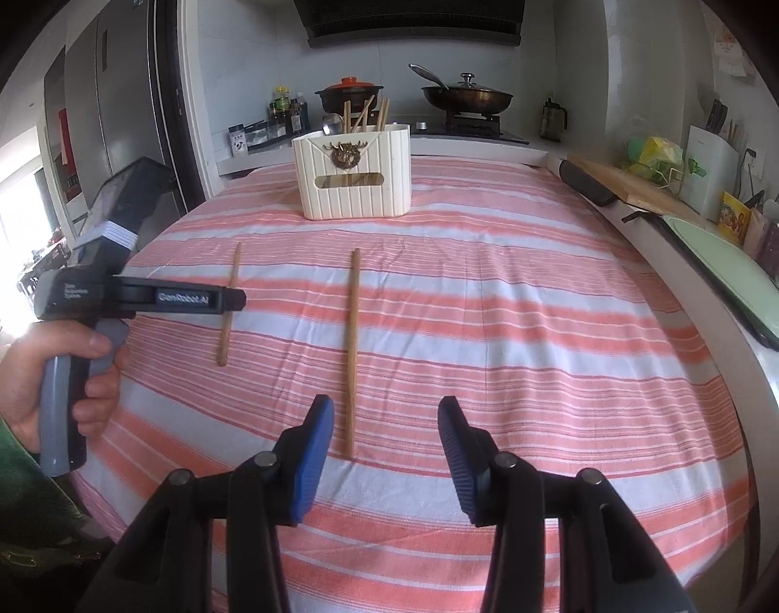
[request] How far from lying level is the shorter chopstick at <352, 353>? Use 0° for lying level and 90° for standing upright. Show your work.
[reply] Ends: upper <356, 247>; lower <350, 458>
Axis, lower to upper (right, down, forward): (-0.07, -0.61, 0.79)
Up: (-0.04, -0.77, -0.64)
Result: 2 degrees
